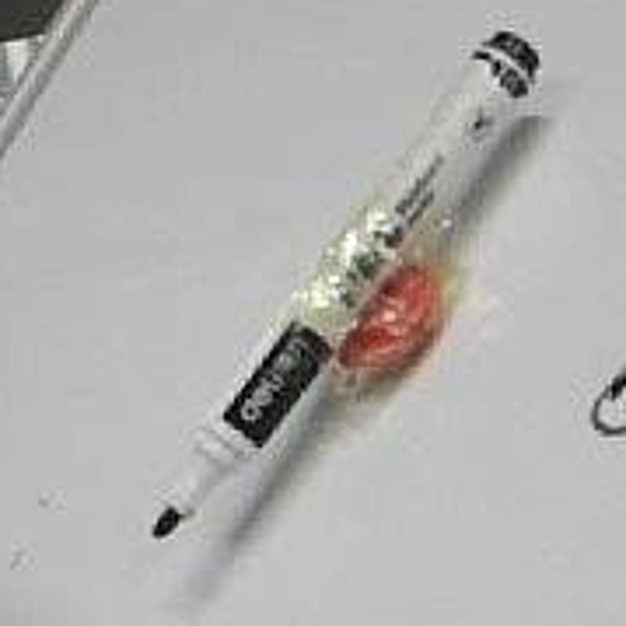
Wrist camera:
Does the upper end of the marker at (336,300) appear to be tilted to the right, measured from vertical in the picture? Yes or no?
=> Yes
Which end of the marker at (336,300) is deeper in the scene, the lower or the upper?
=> The upper end
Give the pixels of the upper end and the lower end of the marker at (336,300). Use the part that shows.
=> (529,44) and (158,536)
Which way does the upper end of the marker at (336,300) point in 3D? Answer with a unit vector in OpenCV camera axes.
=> (0.60, -0.78, 0.19)
